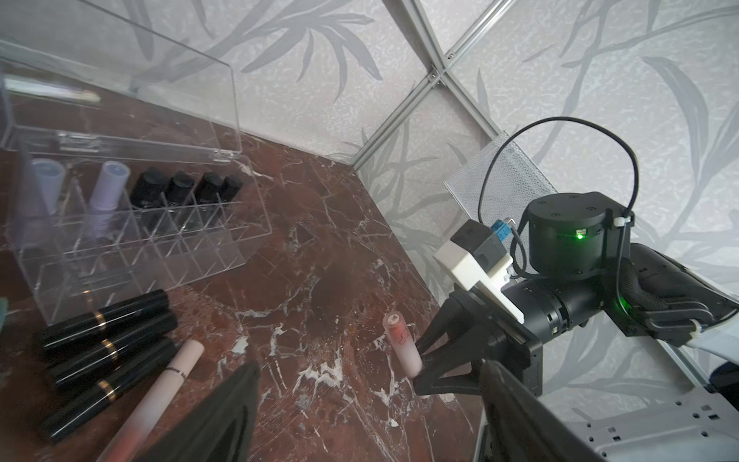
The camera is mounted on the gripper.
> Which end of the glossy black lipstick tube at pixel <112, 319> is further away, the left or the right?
right
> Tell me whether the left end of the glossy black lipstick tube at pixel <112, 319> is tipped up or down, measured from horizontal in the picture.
down
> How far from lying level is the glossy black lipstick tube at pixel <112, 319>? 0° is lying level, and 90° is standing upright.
1 degree
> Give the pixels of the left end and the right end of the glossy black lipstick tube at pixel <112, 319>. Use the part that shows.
<40, 345> and <168, 299>
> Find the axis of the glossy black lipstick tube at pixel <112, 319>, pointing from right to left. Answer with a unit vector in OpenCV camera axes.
x=-0.40, y=0.15, z=-0.90
